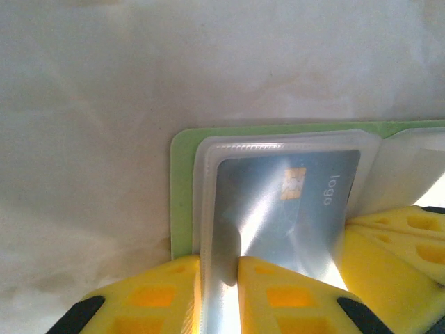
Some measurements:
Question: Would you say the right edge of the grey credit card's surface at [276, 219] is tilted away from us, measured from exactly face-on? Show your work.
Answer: Normal (right, down, forward): [0.35, 0.34, -0.87]
Result: Yes

